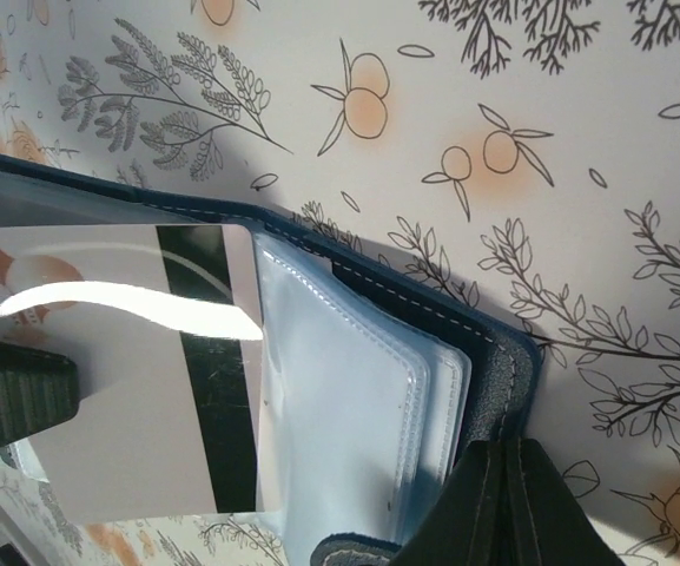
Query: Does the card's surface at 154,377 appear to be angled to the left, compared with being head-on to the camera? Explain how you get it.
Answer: Normal (right, down, forward): [-0.14, 0.39, -0.91]
Result: yes
